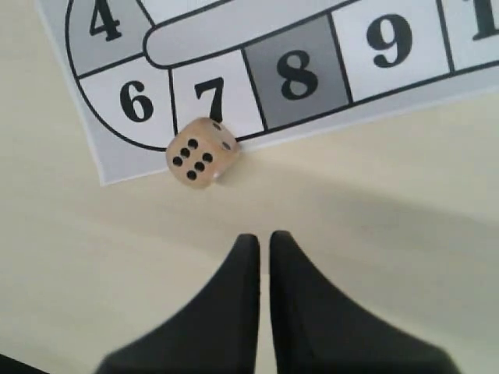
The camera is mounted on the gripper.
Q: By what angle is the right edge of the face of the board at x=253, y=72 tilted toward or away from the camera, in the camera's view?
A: toward the camera by 14 degrees
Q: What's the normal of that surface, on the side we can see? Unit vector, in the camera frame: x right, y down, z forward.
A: [-0.25, 0.31, -0.92]
